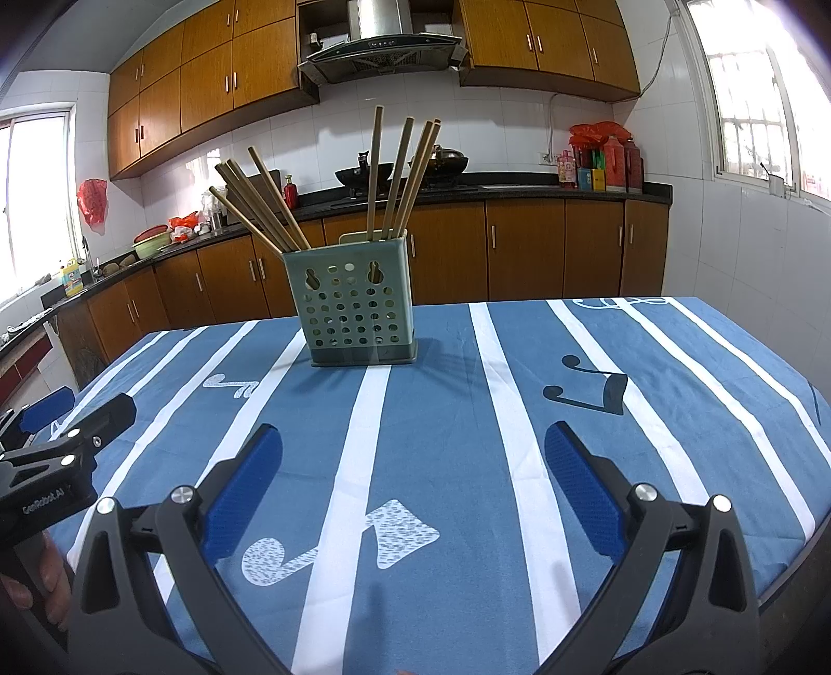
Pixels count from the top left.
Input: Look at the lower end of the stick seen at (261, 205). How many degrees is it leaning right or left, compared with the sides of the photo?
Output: right by 35°
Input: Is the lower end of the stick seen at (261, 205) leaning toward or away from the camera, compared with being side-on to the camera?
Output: away from the camera
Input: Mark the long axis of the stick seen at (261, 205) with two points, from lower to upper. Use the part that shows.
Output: (295, 252) and (229, 159)
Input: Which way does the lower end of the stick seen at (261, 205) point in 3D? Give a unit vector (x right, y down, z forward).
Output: [0.37, 0.61, 0.70]
